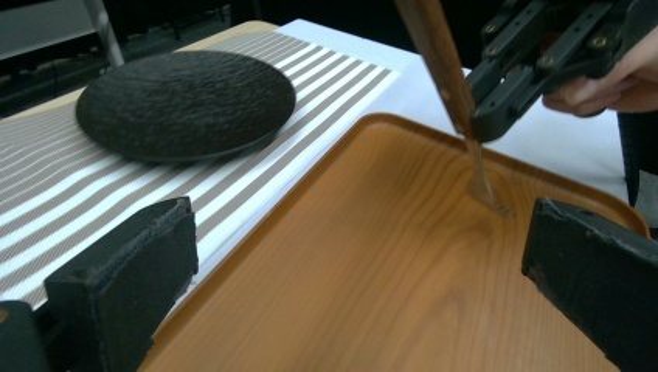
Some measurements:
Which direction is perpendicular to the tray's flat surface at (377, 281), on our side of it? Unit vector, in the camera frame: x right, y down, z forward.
(0.08, -0.70, -0.70)
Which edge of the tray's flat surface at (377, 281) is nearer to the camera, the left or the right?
the left edge
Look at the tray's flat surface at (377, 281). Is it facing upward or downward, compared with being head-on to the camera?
upward
